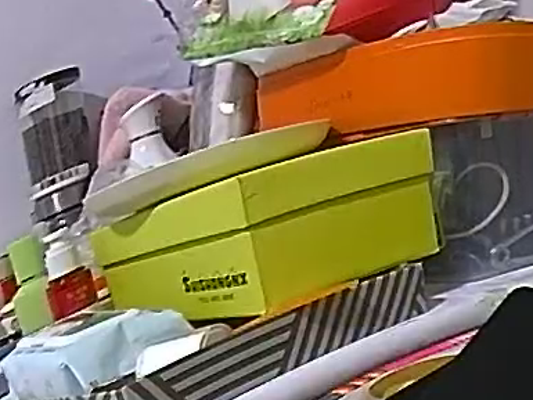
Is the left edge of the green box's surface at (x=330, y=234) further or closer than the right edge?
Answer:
Closer
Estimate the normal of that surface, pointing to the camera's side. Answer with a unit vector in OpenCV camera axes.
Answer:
x=0.48, y=-0.07, z=-0.87
